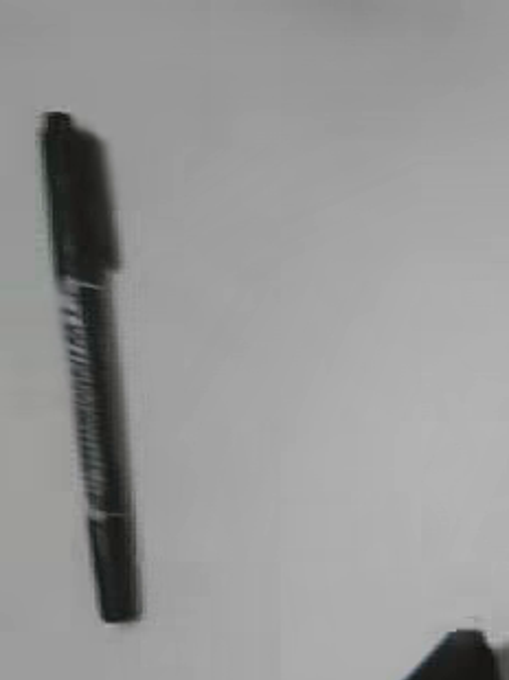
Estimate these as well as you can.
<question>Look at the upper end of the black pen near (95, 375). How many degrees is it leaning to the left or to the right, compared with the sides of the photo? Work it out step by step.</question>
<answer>Ends: upper (70, 115); lower (118, 622)
Result: 5° left.</answer>
